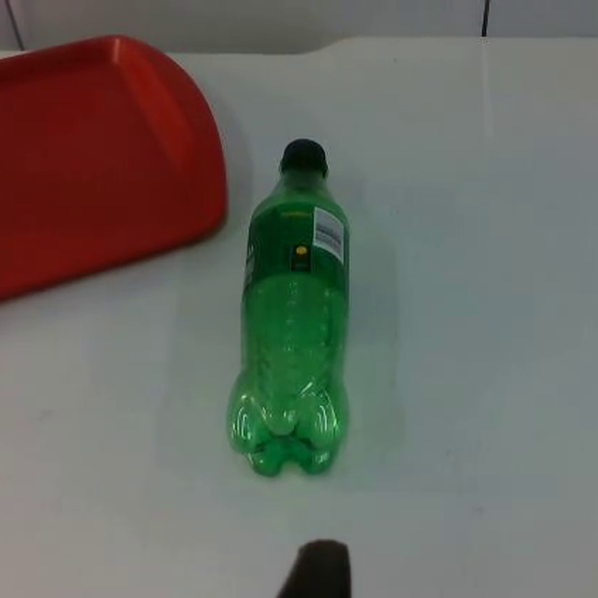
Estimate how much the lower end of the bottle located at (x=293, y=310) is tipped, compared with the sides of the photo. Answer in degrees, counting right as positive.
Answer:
-3
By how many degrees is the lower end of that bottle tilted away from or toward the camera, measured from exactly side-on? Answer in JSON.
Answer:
{"direction": "toward", "degrees": 39}
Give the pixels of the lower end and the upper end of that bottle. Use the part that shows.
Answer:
(x=284, y=476) and (x=302, y=140)
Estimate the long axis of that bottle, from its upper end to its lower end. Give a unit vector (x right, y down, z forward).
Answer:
(-0.04, 0.79, -0.62)
